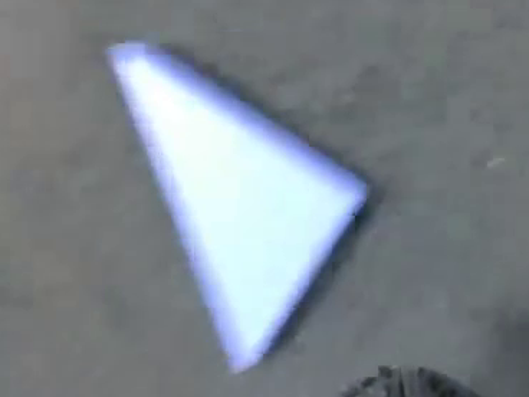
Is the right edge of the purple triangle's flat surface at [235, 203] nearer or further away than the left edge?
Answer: nearer
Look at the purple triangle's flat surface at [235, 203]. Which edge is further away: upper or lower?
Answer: the lower edge
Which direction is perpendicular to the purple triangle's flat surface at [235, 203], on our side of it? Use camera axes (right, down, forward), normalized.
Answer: (-0.26, 0.22, -0.94)
